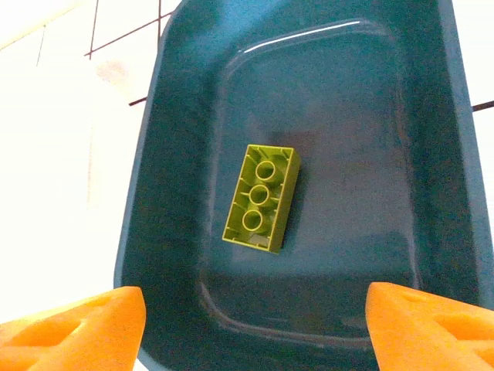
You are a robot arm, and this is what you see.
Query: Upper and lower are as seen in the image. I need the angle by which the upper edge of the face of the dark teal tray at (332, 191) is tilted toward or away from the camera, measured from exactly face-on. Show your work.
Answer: Normal (right, down, forward): x=-0.39, y=-0.31, z=-0.87
Result: 17° away
